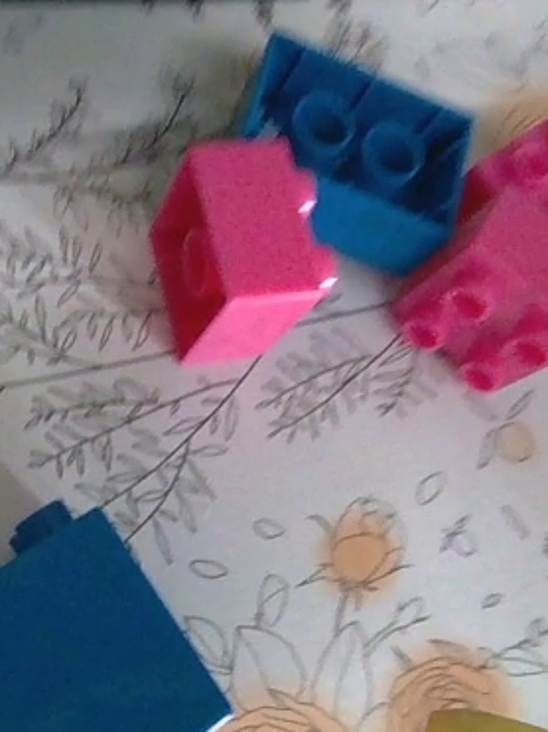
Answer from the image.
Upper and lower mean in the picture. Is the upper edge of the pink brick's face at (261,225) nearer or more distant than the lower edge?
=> more distant
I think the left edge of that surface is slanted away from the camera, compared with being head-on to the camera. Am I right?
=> no
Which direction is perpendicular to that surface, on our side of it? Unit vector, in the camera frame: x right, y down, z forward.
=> x=0.36, y=-0.33, z=-0.87
